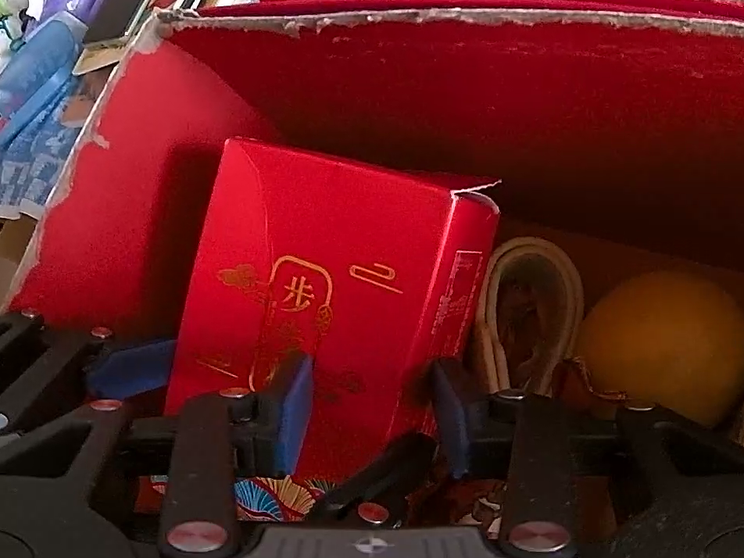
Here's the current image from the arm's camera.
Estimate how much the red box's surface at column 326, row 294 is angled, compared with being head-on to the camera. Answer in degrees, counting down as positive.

-2

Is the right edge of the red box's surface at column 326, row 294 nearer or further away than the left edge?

nearer

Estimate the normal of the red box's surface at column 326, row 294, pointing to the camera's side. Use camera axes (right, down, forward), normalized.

[-0.42, -0.05, -0.90]

